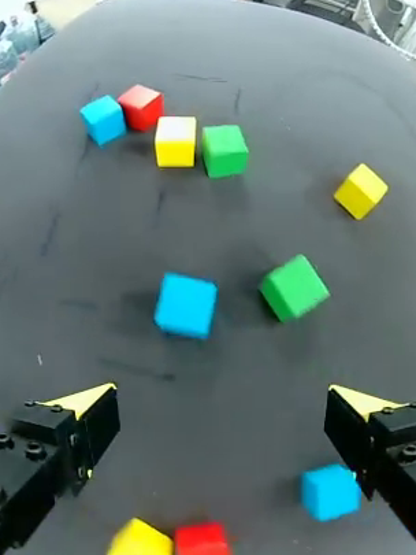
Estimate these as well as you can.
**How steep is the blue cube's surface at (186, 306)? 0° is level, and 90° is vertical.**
1°

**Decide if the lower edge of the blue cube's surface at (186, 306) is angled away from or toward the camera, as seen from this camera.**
Toward

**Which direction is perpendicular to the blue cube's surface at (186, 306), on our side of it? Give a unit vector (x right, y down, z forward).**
x=0.06, y=-0.28, z=-0.96

